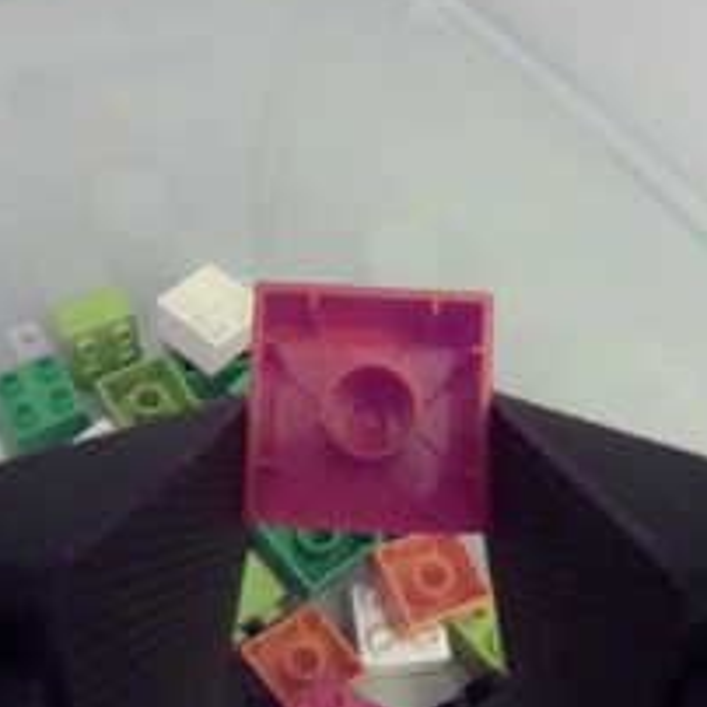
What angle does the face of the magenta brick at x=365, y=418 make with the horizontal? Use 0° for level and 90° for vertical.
31°

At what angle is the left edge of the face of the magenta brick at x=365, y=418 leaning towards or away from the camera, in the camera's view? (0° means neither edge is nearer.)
0°

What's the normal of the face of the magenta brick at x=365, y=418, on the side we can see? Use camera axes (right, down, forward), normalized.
(-0.02, -0.11, -0.99)

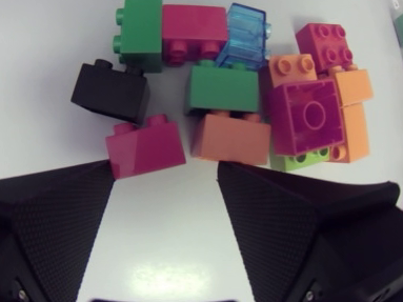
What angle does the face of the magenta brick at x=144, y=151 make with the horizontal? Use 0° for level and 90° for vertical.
2°

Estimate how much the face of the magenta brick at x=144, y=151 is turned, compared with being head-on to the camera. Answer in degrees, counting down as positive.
3

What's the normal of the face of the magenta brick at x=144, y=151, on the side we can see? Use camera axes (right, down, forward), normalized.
(0.13, 0.06, -0.99)

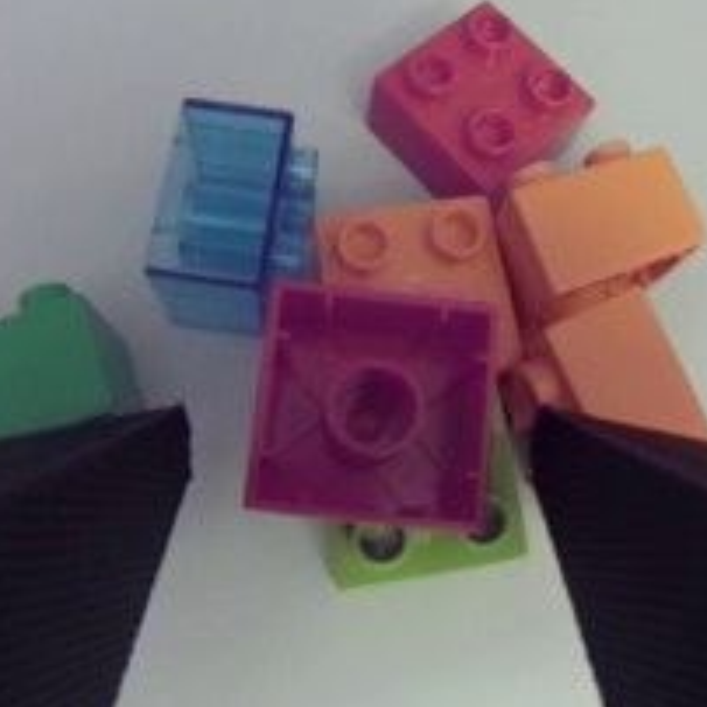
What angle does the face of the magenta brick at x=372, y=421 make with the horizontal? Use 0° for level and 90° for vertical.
7°

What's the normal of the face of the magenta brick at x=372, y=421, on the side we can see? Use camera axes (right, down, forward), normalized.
(-0.01, -0.30, -0.95)

